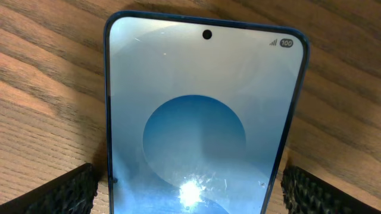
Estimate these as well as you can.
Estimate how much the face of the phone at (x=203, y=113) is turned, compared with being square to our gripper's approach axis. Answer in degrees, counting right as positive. 0
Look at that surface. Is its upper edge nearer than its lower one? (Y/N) Y
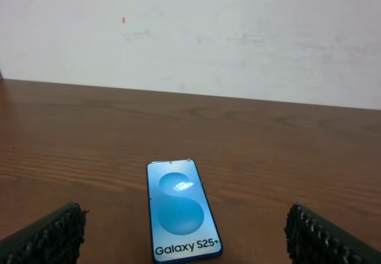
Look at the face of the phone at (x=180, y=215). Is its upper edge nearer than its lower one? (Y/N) N
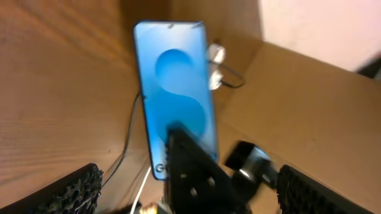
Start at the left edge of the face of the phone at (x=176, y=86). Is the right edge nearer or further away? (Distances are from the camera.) further away
